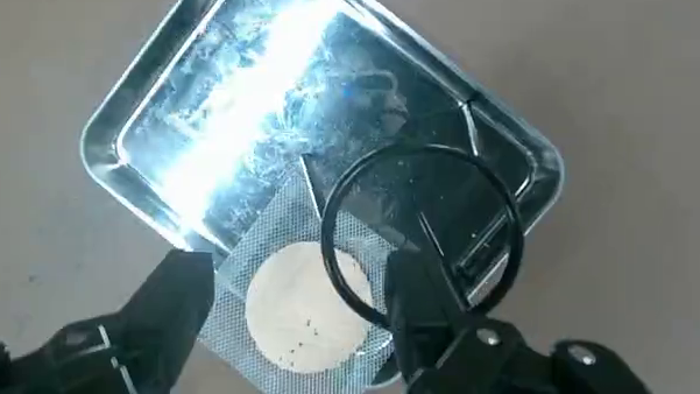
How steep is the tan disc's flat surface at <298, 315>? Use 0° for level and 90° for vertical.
14 deg

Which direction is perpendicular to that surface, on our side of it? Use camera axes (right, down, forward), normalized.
[0.13, 0.04, -0.99]

